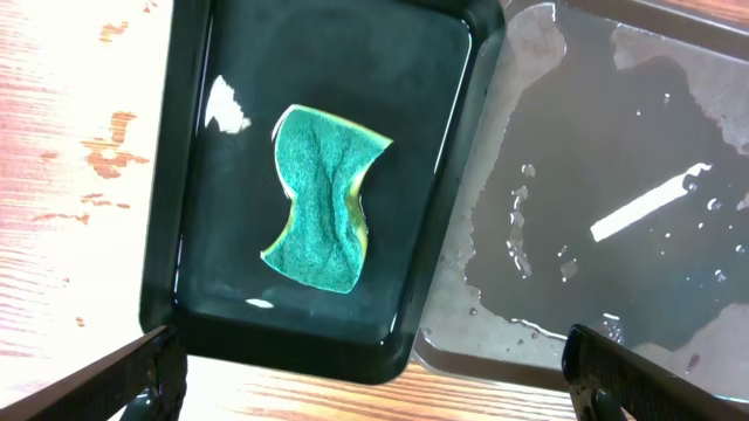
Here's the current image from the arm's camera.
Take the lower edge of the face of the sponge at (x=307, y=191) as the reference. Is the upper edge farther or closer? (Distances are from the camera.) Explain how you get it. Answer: Normal (right, down, forward): [0.06, 0.25, -0.97]
Result: Closer
